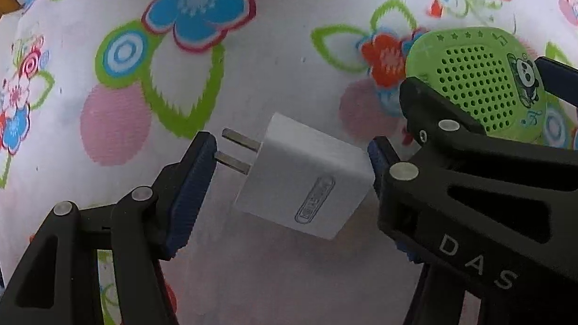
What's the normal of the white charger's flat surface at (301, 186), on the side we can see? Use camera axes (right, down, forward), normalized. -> [-0.11, 0.23, -0.97]
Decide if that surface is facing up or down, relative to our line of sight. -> Down
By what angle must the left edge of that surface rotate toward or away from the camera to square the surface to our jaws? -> Turn it 7 degrees toward the camera
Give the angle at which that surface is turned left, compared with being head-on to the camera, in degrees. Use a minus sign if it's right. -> 4
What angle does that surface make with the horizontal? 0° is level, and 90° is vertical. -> 25 degrees
